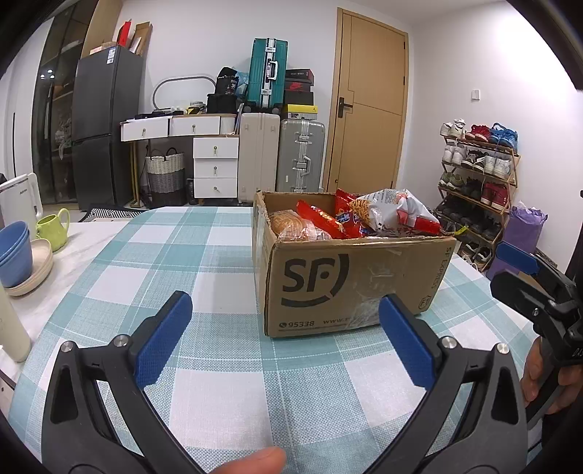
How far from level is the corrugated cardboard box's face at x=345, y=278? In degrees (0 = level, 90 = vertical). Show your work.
Normal (right, down, forward): [0.15, 0.45, -0.88]
Up: [0.10, -0.89, -0.44]
Result: 90°

